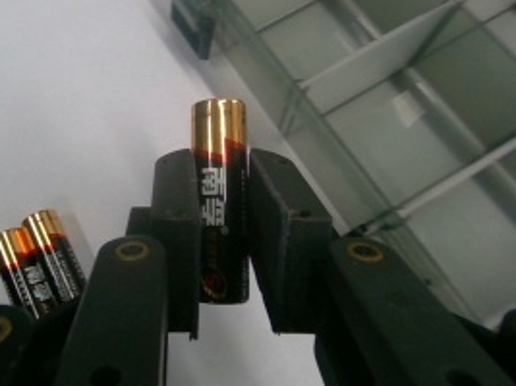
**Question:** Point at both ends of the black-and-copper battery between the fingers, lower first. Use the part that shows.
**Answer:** 226,302 and 220,99

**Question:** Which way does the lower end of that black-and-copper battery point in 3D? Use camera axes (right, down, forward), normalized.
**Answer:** x=0.03, y=1.00, z=0.01

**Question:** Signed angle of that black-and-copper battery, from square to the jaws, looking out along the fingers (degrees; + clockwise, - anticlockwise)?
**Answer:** -2

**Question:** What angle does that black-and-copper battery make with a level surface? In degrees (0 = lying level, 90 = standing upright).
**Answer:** 15 degrees.

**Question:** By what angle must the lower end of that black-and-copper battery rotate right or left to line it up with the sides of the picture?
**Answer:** Turn it left by 2 degrees.

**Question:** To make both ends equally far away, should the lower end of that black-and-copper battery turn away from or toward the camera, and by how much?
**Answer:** Turn it toward the camera by 1 degree.

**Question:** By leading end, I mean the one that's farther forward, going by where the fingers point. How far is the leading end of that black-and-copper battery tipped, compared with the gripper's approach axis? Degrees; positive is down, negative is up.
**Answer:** -69

